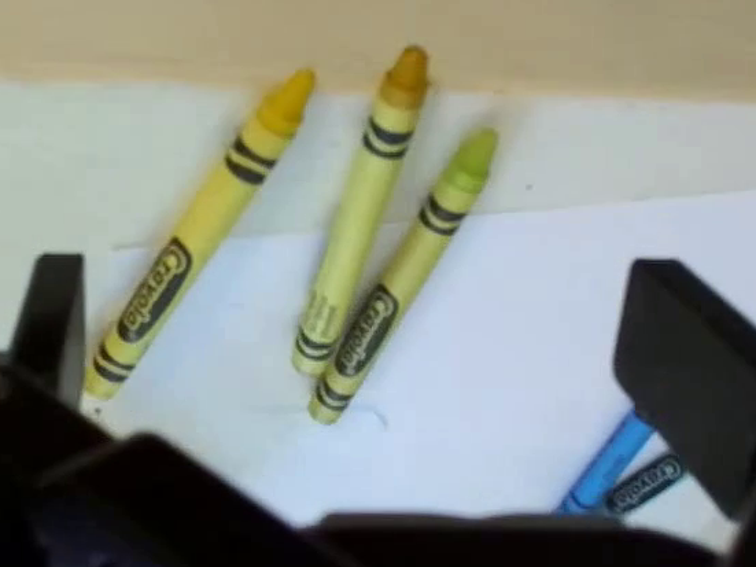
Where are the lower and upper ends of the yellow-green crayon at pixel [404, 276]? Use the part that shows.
[316, 420] and [493, 130]
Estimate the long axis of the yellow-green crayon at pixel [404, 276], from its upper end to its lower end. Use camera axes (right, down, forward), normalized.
x=-0.40, y=0.68, z=0.62
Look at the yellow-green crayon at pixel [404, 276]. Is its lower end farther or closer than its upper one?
Farther.
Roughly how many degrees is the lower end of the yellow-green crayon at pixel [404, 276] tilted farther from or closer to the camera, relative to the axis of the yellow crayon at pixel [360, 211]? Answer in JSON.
{"direction": "closer", "degrees": 7}
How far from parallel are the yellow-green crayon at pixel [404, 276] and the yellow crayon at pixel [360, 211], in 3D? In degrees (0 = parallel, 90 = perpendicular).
10 degrees.
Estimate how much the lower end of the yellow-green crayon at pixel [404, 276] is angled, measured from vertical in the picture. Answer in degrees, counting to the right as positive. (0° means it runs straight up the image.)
-31
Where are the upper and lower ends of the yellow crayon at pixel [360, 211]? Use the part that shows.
[416, 46] and [305, 374]
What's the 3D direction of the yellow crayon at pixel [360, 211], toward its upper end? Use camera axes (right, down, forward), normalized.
x=0.25, y=-0.65, z=-0.71
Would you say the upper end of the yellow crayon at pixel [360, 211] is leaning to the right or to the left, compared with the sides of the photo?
Right.
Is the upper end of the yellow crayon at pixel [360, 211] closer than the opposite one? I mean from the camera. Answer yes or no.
Yes.
